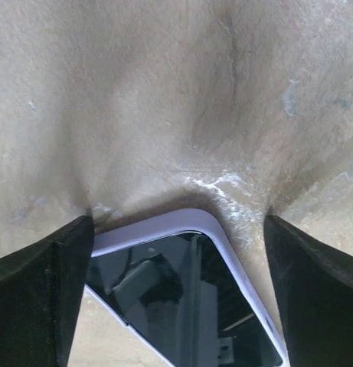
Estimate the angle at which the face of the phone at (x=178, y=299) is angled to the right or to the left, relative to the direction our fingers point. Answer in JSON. {"direction": "none", "degrees": 0}
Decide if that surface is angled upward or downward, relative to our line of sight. Down
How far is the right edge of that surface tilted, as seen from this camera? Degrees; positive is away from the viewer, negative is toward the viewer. 0
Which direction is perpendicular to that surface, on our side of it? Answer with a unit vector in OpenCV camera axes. [-0.01, 0.58, -0.81]
